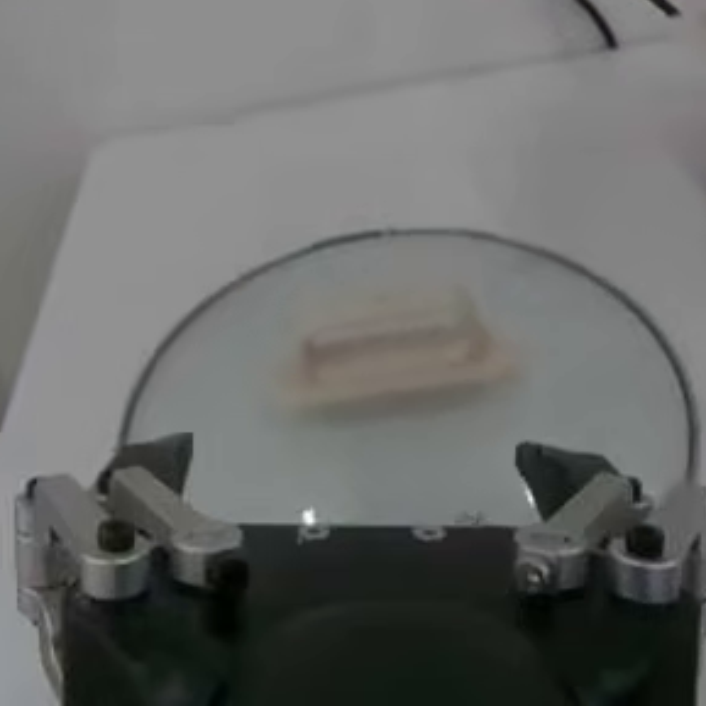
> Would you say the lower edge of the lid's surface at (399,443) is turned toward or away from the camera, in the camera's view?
toward
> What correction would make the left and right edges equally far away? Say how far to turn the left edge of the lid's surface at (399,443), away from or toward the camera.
turn it 6° toward the camera
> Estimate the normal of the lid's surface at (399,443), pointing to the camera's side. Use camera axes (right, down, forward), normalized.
[-0.12, -0.69, -0.72]
